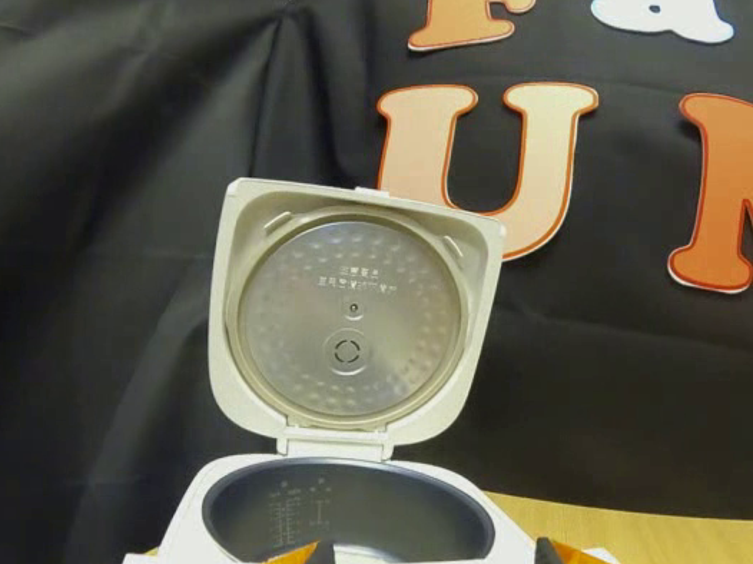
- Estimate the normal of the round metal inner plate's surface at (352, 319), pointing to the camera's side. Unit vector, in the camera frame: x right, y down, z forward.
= (0.18, 0.18, -0.97)
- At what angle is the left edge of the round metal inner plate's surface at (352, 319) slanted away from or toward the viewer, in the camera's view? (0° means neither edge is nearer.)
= toward by 8°
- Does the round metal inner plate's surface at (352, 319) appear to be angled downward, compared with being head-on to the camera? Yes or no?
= yes
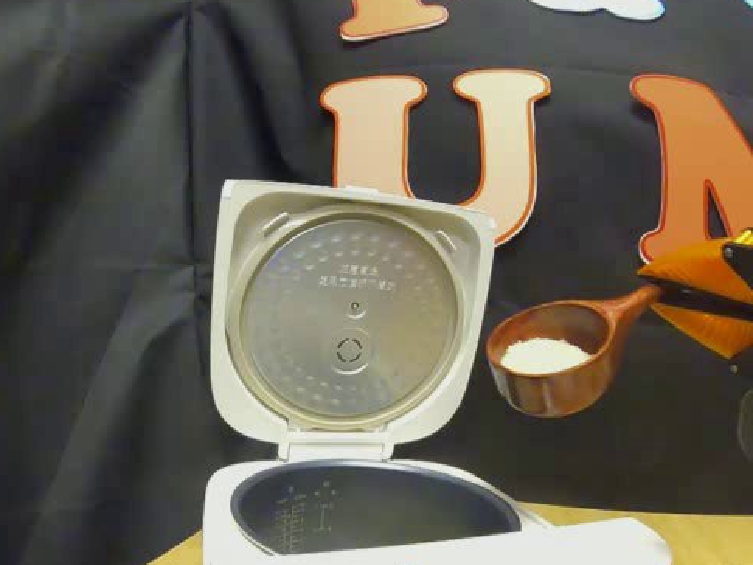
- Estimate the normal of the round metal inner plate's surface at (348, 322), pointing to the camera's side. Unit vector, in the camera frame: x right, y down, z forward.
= (0.34, 0.15, -0.93)
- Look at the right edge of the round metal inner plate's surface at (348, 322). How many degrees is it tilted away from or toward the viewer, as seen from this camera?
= away by 17°
